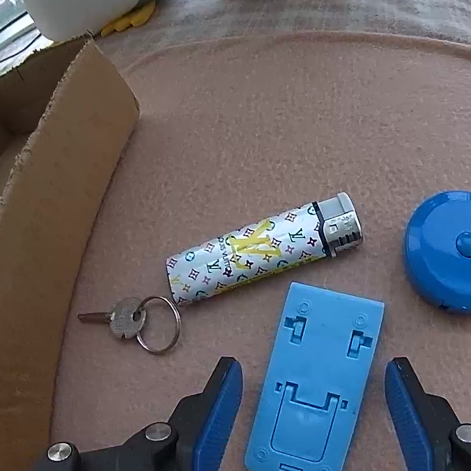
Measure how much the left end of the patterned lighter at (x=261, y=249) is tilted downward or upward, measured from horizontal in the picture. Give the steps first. Ends: left (x=167, y=285); right (x=357, y=215)
Result: Downward by 20°
